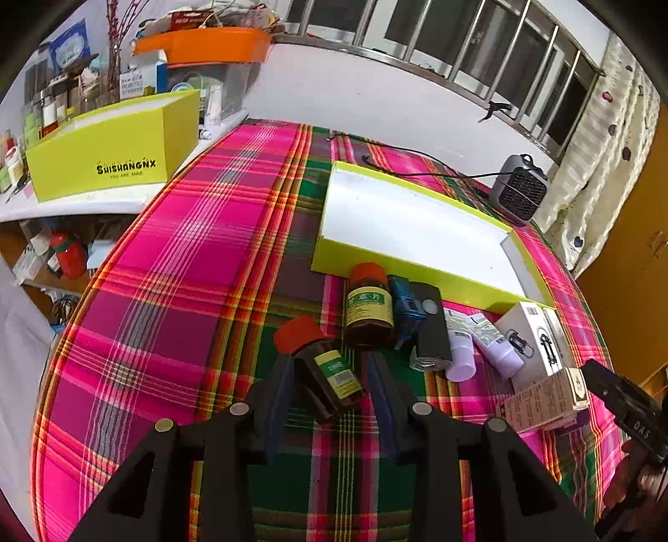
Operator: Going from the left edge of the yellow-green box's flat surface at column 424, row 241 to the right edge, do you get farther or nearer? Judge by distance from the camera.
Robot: farther
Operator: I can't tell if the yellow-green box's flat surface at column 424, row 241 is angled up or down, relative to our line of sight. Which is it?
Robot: up
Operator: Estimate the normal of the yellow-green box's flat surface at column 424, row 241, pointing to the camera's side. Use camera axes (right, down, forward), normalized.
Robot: (0.24, -0.65, -0.72)
